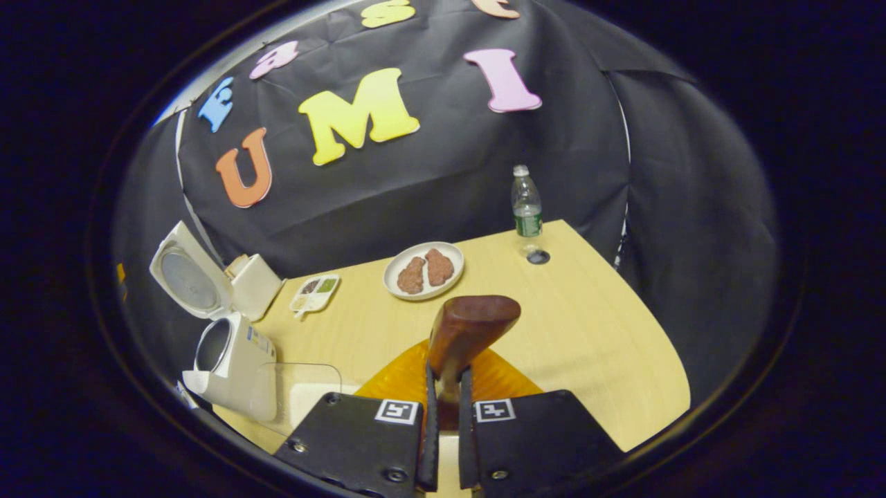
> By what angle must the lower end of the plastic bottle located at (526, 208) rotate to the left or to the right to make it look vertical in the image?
Turn it left by 7°.
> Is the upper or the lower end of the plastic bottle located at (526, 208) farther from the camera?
Lower.
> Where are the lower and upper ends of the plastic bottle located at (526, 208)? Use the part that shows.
(531, 253) and (519, 164)
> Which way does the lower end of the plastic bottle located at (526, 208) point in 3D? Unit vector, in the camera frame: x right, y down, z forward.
(0.20, 0.93, 0.32)
